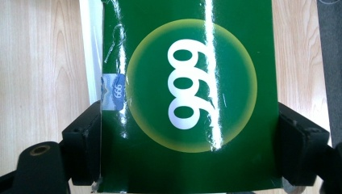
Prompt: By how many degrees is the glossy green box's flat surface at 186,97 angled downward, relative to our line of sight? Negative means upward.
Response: -1

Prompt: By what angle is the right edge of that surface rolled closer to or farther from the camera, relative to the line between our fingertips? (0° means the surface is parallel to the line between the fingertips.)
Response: 1° farther from the camera

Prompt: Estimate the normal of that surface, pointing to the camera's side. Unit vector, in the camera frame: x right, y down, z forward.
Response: (0.02, -0.02, -1.00)

